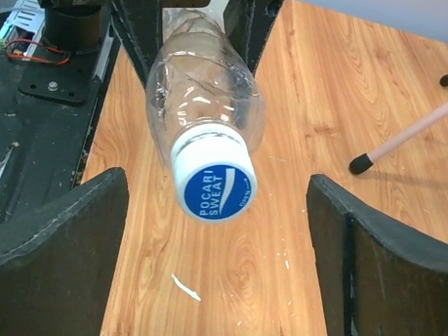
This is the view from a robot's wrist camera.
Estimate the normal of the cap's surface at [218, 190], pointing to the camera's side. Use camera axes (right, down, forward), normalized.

(0.18, 0.56, -0.81)

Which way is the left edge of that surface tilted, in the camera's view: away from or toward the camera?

Toward

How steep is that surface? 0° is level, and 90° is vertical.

69°

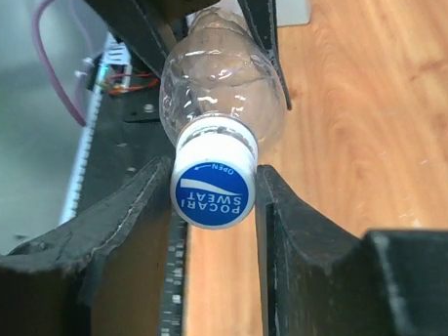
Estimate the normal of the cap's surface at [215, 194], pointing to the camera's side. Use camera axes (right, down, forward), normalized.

(0.01, 0.40, -0.92)

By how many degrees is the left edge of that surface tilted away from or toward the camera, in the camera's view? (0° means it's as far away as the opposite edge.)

0°

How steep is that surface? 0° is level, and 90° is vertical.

56°

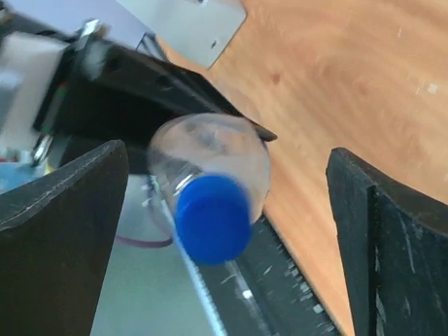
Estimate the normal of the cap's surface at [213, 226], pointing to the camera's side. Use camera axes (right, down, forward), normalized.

(0.07, 0.32, -0.94)

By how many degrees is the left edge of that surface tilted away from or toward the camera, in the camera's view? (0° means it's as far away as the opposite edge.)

3° toward

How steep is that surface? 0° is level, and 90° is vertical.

61°

